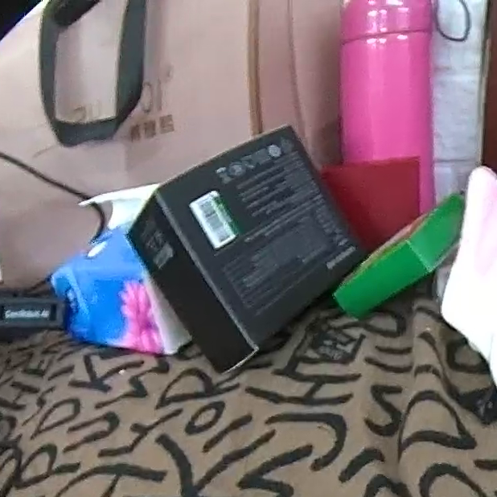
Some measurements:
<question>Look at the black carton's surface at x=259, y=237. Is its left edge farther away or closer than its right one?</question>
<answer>closer</answer>
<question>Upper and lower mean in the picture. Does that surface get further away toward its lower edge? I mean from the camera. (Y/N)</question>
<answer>N</answer>
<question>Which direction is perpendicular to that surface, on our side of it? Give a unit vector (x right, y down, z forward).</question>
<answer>(0.47, -0.41, -0.79)</answer>
